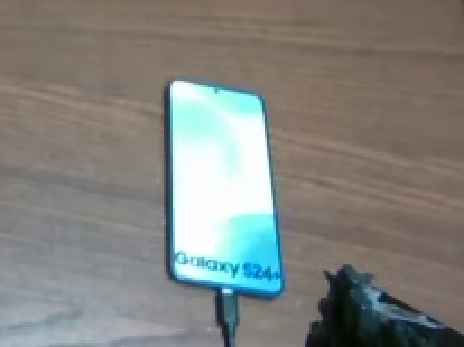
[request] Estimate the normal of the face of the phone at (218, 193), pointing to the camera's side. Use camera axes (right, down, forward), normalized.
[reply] [0.39, -0.46, -0.80]
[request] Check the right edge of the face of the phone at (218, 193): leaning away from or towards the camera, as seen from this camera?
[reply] away
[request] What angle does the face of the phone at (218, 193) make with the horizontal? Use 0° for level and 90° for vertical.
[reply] 1 degree
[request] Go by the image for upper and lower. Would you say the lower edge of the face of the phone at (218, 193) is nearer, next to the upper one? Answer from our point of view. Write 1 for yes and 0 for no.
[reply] 1
